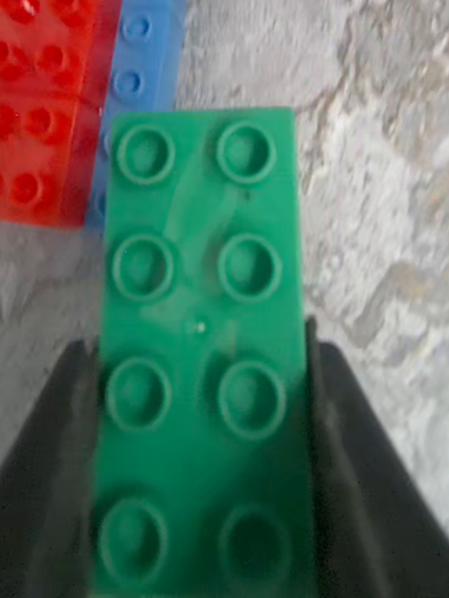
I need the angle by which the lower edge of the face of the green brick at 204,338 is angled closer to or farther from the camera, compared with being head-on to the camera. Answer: 8° farther
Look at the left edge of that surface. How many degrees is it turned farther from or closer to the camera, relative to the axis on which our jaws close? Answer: 4° farther
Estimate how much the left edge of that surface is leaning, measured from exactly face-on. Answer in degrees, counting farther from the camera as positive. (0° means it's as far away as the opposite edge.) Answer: 5
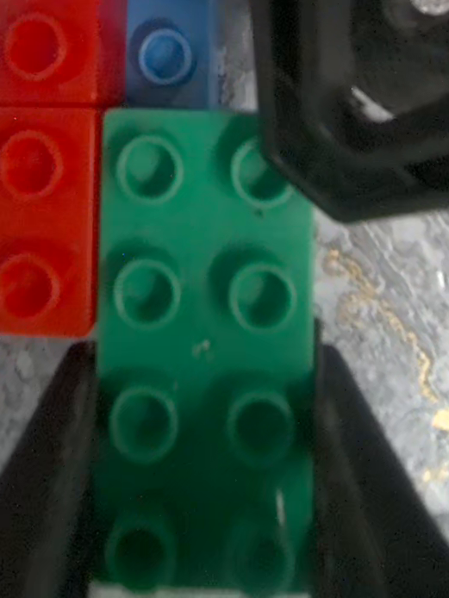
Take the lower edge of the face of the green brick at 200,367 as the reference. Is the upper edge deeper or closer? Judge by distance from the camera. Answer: closer
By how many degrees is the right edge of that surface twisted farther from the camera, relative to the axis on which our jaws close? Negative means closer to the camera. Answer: -4
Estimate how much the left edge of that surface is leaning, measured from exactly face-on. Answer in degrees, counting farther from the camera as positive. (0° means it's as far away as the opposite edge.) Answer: 5
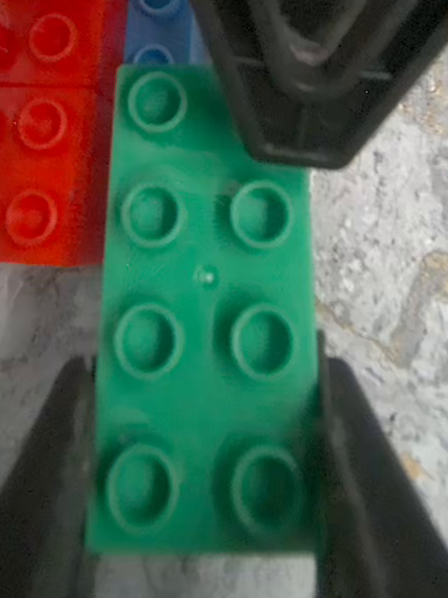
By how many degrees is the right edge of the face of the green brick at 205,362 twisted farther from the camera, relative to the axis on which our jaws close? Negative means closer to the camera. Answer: 0
